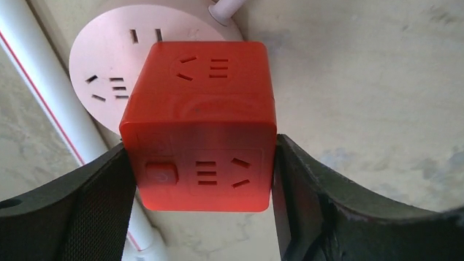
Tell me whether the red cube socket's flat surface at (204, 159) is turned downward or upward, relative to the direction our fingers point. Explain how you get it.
Normal (right, down, forward): [0.00, 0.64, -0.77]
Fingers: [-0.01, -0.83, 0.56]
Result: Upward.
